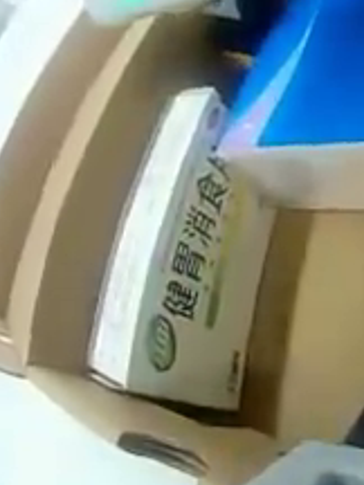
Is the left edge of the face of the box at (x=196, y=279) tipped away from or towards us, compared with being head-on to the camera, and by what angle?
46 degrees towards
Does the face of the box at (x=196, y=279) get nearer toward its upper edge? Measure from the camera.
Yes
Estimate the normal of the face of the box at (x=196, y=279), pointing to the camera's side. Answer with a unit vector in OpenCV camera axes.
(0.69, 0.10, -0.72)
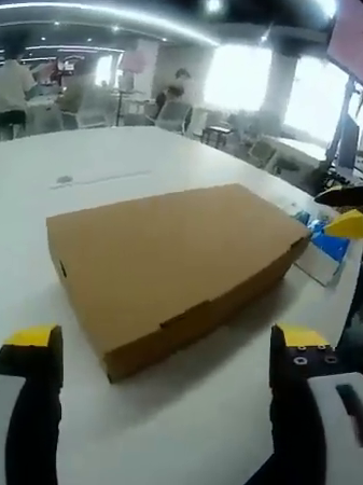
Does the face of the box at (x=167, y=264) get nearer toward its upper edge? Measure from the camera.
No
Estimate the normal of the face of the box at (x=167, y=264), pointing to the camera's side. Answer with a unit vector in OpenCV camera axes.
(0.19, -0.77, -0.61)
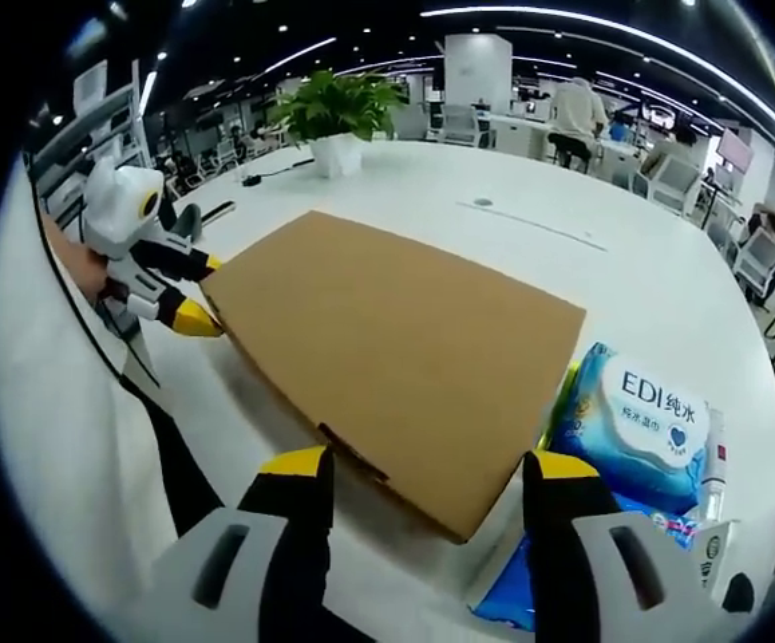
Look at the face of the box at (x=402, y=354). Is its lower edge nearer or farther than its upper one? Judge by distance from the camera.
Nearer
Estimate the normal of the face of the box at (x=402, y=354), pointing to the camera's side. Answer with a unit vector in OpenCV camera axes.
(-0.13, -0.69, -0.71)
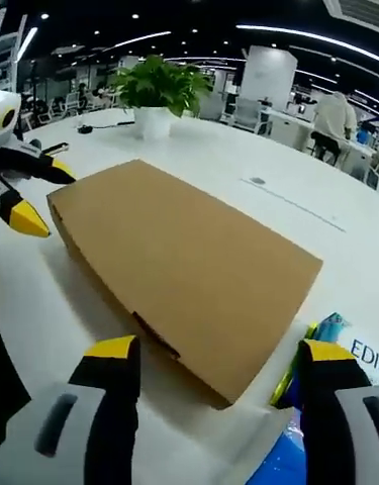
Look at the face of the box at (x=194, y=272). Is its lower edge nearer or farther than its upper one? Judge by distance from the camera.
Nearer
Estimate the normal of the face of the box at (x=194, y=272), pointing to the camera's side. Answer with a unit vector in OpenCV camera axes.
(0.07, -0.74, -0.67)
